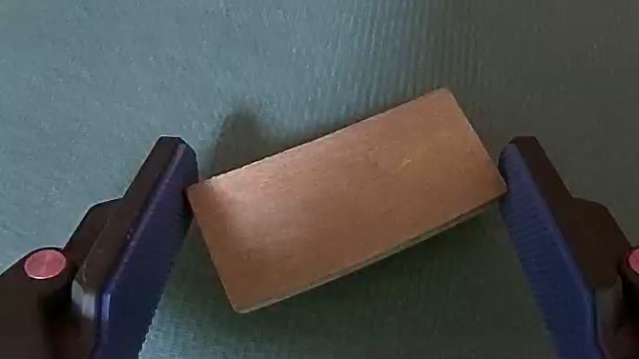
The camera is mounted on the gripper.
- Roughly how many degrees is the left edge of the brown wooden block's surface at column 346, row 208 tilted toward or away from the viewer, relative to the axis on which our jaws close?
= 2° toward.
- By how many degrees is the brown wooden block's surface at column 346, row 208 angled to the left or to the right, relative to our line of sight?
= 2° right.
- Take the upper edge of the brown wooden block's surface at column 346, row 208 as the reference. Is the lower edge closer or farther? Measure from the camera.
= Closer.
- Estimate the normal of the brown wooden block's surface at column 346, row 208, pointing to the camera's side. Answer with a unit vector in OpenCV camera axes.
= [0.00, -0.41, -0.91]
